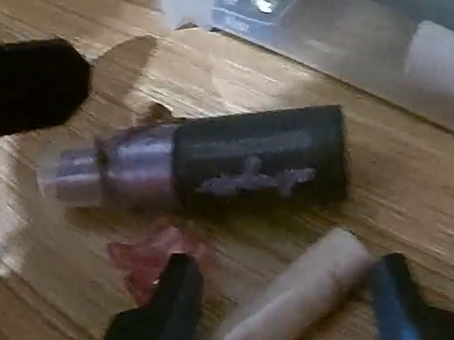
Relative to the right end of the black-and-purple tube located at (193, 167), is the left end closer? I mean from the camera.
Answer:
no
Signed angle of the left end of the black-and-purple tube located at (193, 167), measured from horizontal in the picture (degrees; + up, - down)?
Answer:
-6
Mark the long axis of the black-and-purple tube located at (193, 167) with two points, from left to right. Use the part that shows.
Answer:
(40, 184) and (347, 149)
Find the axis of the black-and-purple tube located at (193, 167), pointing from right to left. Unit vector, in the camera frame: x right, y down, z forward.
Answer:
x=-0.95, y=0.11, z=0.28
